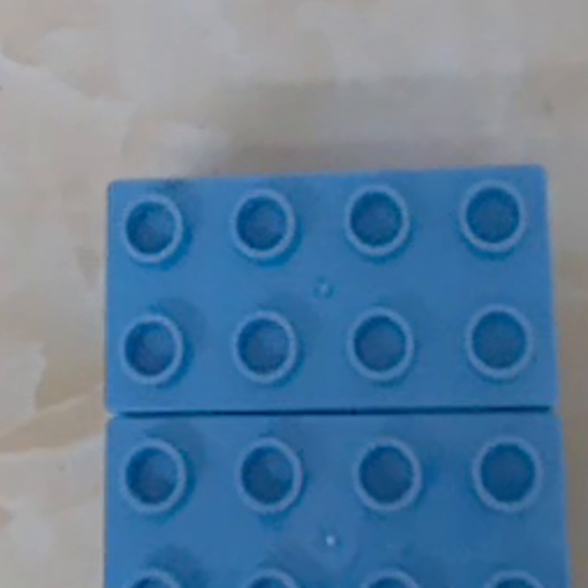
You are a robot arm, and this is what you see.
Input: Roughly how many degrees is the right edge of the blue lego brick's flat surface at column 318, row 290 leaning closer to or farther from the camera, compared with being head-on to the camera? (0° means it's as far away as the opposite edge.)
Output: closer by 6°
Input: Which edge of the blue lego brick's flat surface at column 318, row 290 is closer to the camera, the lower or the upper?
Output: lower
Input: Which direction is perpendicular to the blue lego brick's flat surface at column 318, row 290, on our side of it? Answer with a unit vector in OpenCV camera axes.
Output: (-0.11, -0.17, -0.98)
